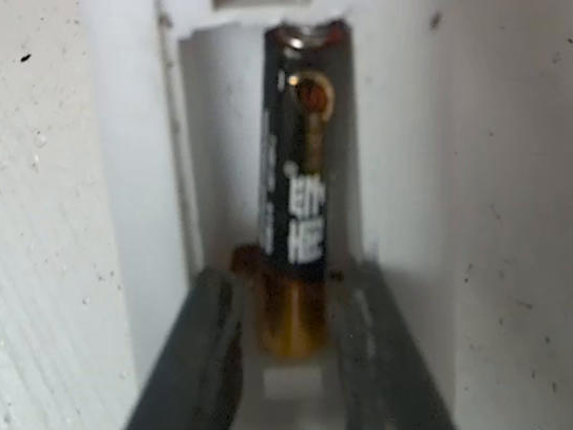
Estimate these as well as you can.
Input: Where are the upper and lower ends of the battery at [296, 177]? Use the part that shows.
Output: [305, 19] and [286, 358]
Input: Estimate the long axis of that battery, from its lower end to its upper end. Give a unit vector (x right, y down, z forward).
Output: [0.05, -0.84, -0.54]
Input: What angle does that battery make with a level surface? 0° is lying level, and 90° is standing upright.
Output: 34 degrees
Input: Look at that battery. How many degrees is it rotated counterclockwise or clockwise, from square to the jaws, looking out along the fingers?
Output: clockwise by 3 degrees
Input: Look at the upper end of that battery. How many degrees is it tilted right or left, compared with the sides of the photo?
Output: right by 3 degrees
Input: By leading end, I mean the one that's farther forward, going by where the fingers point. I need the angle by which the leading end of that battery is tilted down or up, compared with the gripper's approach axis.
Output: up by 73 degrees
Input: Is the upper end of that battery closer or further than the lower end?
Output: closer
